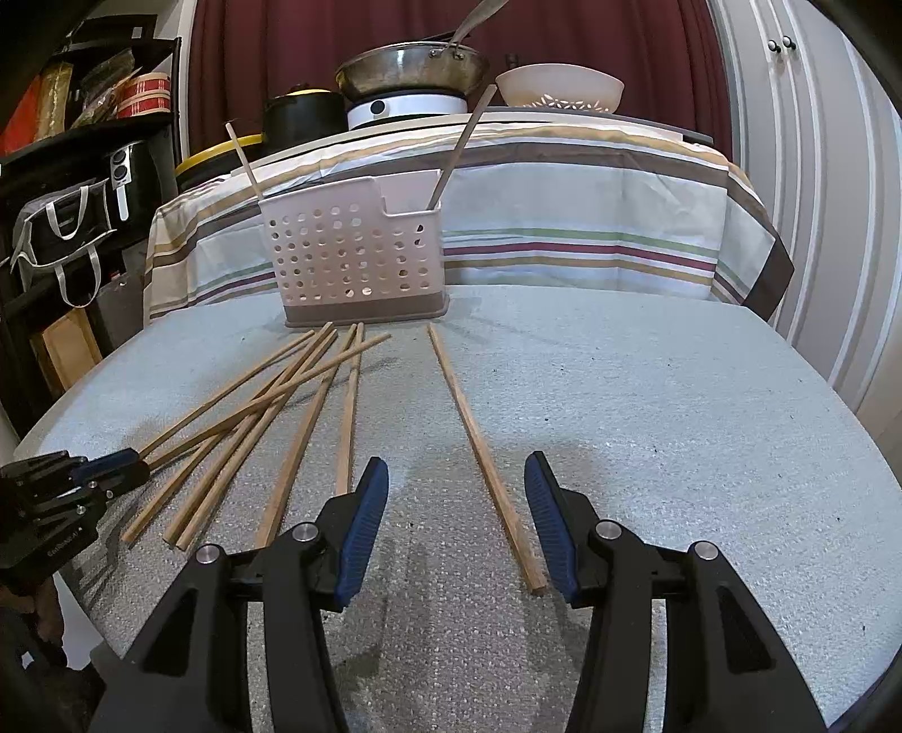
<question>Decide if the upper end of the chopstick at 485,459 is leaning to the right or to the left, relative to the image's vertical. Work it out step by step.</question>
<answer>Ends: upper 428,324; lower 540,593
Result: to the left</answer>
